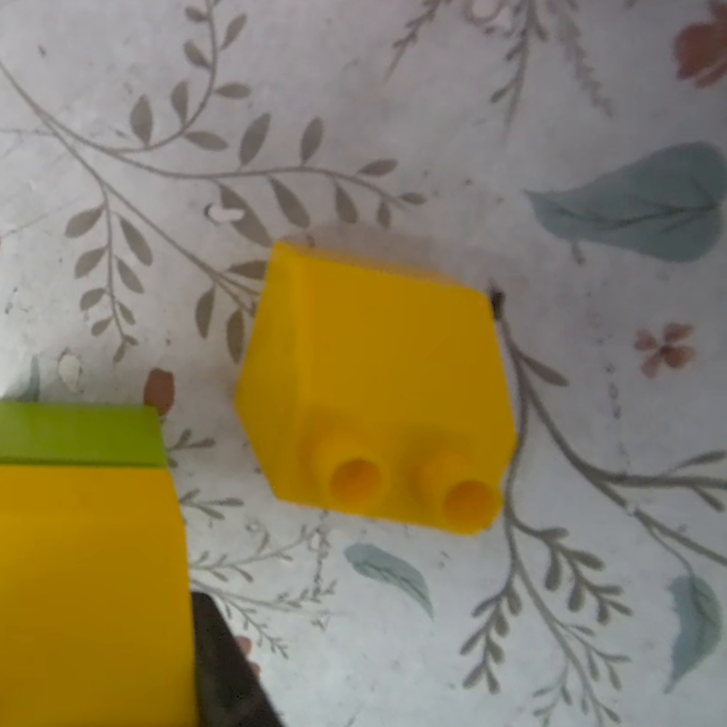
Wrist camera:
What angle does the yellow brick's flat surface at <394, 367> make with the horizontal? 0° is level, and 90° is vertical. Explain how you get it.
Normal (right, down, forward): x=0.49, y=-0.40, z=-0.77
Up: x=0.38, y=0.37, z=-0.85
Result: 46°
